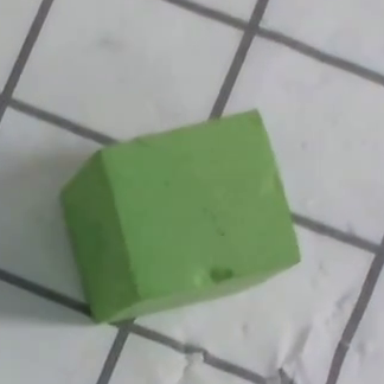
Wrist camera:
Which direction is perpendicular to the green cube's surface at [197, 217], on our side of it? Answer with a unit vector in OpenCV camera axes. x=0.32, y=-0.28, z=-0.91
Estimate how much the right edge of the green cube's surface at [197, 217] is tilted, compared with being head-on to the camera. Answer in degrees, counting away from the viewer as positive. 20
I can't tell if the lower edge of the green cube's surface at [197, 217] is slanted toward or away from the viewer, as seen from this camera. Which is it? Toward.
